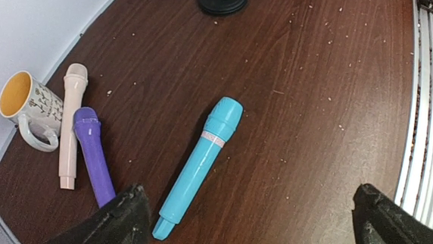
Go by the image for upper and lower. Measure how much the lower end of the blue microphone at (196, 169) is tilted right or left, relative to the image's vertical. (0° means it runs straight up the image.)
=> left by 30 degrees
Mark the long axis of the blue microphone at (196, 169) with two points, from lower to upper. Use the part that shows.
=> (156, 239) and (235, 100)
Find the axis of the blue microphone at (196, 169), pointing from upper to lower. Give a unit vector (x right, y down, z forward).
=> (-0.49, 0.85, -0.18)
